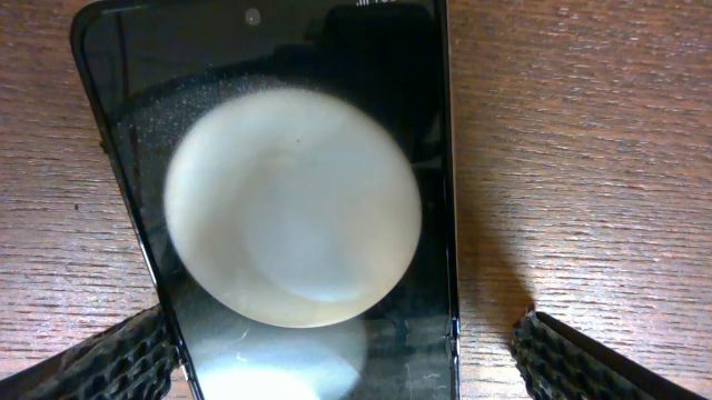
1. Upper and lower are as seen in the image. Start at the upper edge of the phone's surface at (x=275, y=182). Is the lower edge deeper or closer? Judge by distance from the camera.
Deeper
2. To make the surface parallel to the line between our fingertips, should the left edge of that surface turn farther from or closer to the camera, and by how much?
Turn it 1° closer to the camera
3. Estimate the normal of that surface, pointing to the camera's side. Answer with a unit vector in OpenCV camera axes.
[-0.02, 0.26, -0.96]
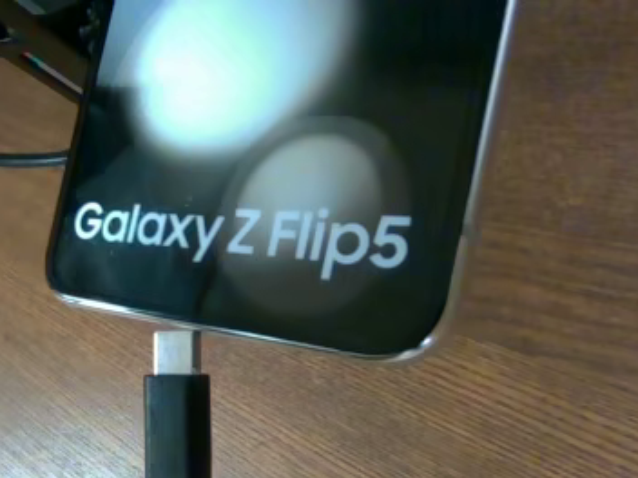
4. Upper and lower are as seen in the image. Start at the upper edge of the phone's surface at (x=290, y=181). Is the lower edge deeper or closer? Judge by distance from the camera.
Closer
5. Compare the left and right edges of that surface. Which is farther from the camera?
The left edge
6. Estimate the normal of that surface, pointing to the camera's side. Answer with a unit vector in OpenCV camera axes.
[-0.32, -0.25, -0.91]
